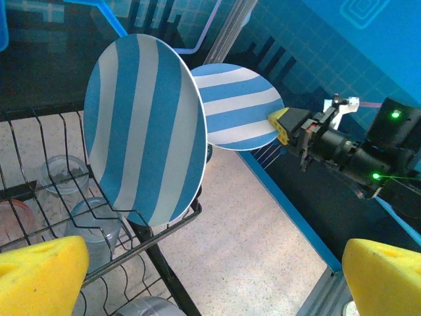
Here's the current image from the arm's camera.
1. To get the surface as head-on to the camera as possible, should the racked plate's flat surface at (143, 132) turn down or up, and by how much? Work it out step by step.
Normal (right, down, forward): x=-0.60, y=0.15, z=-0.79
Result: turn it 8° up
